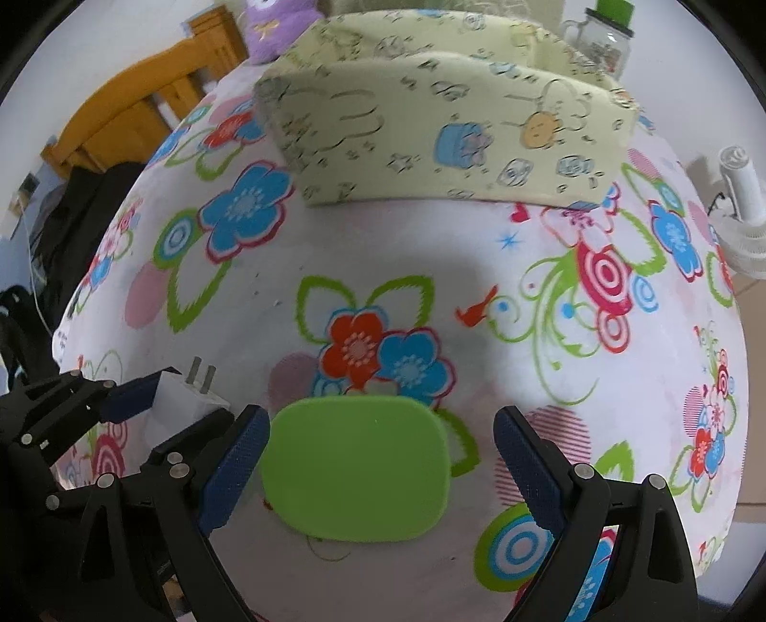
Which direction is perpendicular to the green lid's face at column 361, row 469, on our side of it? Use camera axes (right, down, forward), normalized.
[-0.07, -0.34, -0.94]
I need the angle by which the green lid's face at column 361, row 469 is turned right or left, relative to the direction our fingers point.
6° left
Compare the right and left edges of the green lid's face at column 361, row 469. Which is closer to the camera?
right
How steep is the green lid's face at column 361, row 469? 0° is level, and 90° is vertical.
1°
